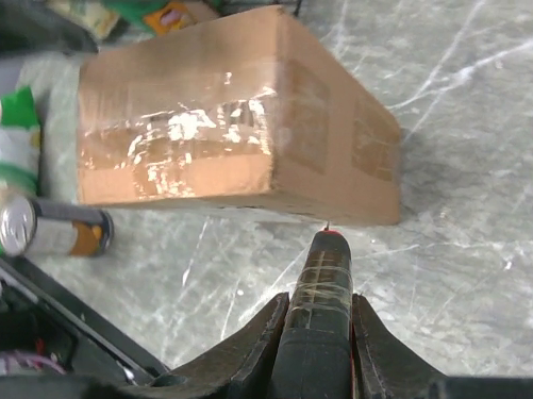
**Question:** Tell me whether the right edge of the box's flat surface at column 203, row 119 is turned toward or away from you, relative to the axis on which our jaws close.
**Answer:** Toward me.

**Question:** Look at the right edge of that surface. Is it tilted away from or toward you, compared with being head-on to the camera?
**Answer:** Toward me.

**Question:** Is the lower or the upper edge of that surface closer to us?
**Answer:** The lower edge.

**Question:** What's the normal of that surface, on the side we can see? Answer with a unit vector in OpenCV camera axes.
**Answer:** x=-0.55, y=-0.16, z=-0.82

